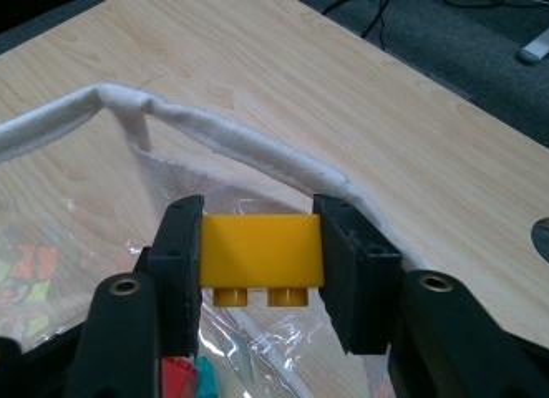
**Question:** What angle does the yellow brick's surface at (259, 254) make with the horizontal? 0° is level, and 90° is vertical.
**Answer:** 13°.

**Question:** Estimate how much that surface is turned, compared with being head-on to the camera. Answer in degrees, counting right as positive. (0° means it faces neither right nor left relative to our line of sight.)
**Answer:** 6

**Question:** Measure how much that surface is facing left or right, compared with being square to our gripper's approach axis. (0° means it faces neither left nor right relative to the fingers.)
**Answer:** 0°.

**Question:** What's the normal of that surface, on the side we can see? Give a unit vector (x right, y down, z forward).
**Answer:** x=0.13, y=-0.27, z=-0.95

